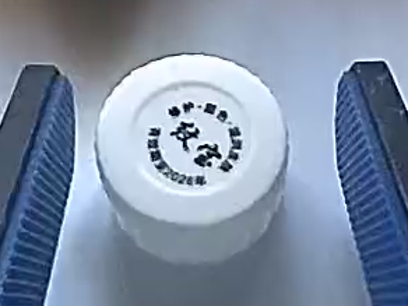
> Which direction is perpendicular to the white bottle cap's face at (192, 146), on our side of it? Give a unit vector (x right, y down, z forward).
[-0.01, -0.37, -0.93]
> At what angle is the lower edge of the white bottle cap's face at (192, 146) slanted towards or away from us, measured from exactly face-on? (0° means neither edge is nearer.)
22° towards us
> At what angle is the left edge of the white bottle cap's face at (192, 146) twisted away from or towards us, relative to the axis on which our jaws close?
2° away from us
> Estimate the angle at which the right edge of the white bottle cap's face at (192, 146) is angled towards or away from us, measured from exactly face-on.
1° towards us
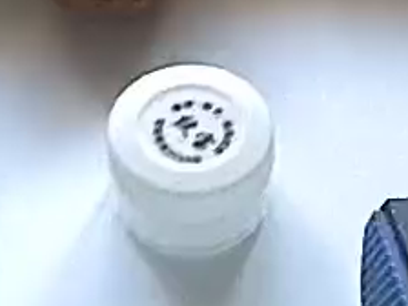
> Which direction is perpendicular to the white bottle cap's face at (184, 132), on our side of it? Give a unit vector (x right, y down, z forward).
[0.01, -0.60, -0.80]
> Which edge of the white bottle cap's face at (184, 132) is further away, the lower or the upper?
the upper edge
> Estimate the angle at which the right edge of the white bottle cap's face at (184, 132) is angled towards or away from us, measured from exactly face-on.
0°
